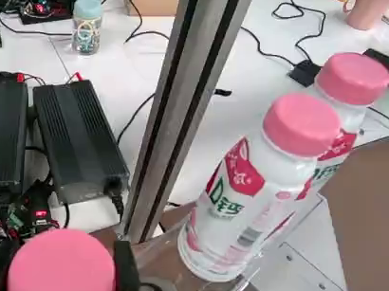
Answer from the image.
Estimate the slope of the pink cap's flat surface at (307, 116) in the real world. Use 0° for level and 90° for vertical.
2 deg

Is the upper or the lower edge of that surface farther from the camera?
upper

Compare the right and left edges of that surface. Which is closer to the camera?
left

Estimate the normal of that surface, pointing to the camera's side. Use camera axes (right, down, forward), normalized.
(0.24, -0.63, -0.74)

